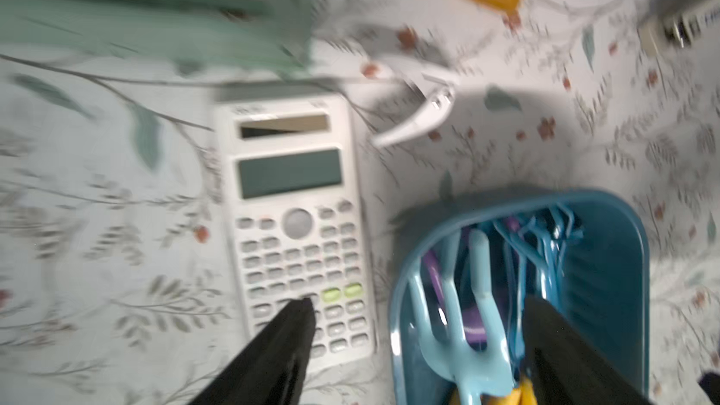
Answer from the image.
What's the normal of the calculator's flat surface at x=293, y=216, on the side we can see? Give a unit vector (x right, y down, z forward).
(0.05, 0.26, -0.96)
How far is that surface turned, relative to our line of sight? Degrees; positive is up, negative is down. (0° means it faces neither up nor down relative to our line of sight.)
-17
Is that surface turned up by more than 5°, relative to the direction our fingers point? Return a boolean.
True
